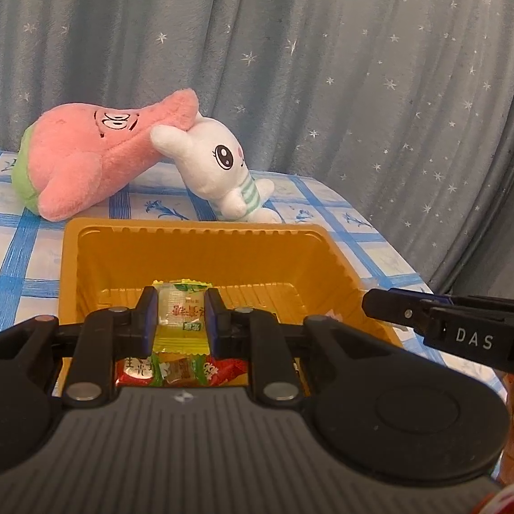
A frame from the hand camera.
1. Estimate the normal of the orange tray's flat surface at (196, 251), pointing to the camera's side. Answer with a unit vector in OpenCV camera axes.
(0.43, 0.50, -0.75)
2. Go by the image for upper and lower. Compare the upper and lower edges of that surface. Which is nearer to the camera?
Upper
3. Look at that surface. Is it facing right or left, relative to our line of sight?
Right
